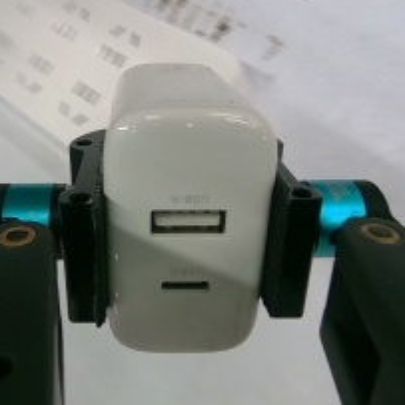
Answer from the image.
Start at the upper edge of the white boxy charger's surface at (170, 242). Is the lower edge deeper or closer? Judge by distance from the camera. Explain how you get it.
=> Normal (right, down, forward): [0.15, 0.40, -0.90]
Result: deeper
